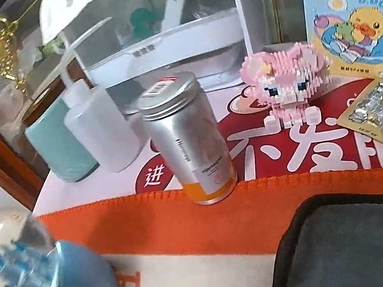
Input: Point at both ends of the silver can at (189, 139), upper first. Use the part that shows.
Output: (161, 79) and (221, 199)
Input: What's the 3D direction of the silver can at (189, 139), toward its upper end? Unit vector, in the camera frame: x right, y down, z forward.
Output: [-0.41, -0.76, -0.50]
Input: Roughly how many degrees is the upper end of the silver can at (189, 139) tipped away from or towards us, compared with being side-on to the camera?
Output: towards us by 31°
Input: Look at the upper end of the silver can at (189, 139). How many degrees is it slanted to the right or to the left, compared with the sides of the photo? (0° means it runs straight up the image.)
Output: to the left by 27°
